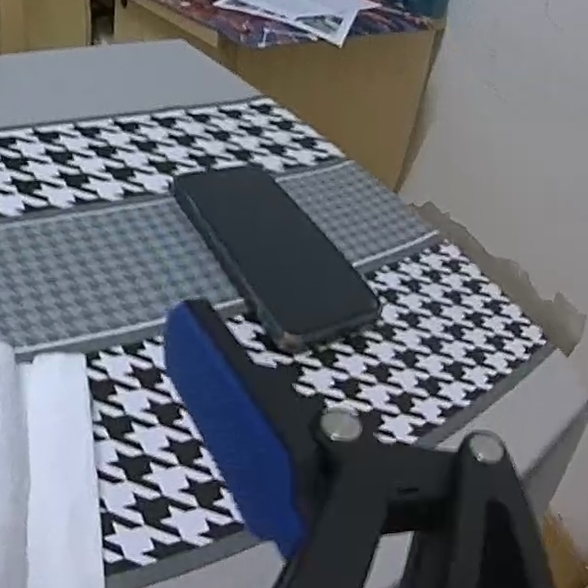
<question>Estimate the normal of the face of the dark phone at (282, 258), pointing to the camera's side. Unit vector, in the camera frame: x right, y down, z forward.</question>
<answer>(0.27, -0.72, -0.64)</answer>
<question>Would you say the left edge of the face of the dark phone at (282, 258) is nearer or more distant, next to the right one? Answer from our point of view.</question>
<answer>nearer</answer>
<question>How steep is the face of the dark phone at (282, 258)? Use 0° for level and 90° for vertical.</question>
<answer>1 degree</answer>
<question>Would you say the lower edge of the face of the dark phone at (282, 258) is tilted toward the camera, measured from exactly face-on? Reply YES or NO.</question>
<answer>YES</answer>
